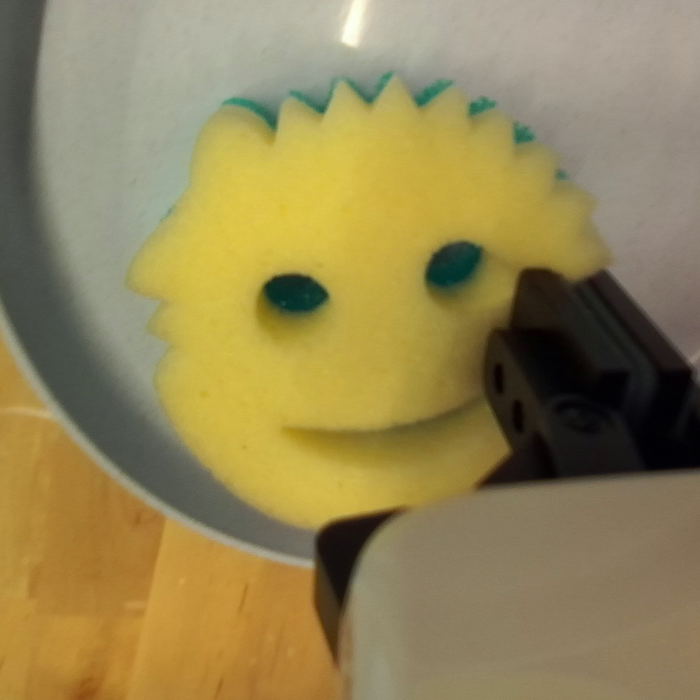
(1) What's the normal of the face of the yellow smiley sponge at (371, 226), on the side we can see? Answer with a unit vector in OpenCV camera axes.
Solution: [0.13, 0.41, -0.90]
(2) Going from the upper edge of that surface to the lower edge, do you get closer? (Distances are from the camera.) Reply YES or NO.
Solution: NO
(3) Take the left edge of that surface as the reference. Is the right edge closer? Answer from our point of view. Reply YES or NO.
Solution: NO
